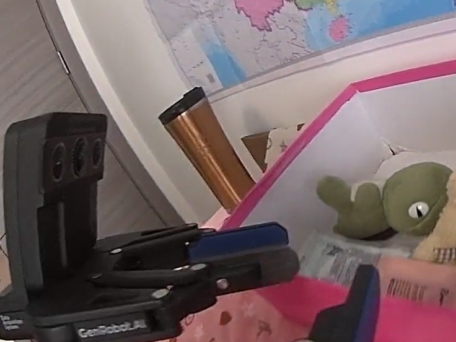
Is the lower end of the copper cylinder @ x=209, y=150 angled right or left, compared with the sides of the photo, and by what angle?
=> 30 degrees right
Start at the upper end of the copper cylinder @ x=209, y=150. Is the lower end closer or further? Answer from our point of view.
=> Further
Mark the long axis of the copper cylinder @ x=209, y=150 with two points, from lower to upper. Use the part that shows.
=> x=241, y=202 and x=179, y=97
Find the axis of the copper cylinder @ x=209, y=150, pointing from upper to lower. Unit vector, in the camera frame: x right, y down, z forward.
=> x=0.51, y=0.80, z=0.32
